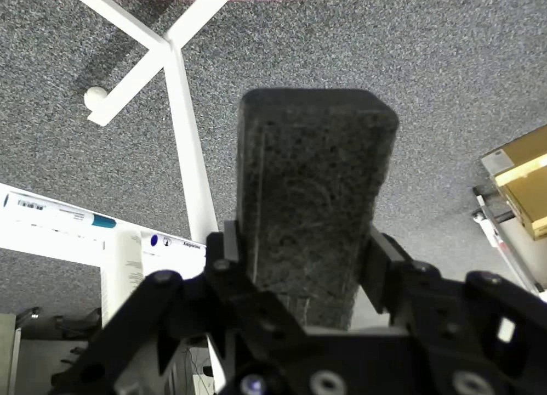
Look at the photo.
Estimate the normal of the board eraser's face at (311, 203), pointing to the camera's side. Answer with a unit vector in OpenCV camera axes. [0.15, 0.39, -0.91]
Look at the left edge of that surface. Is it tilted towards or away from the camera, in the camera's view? Towards.
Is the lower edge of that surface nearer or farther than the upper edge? Farther.
